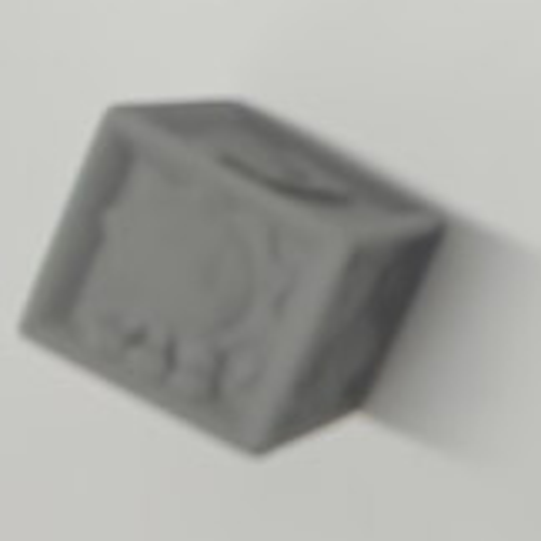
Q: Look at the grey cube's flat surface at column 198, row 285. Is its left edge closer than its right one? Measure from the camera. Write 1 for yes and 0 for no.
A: 0
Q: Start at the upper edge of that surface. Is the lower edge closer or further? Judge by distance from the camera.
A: Further
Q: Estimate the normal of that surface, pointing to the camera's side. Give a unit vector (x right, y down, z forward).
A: x=-0.42, y=0.13, z=-0.90
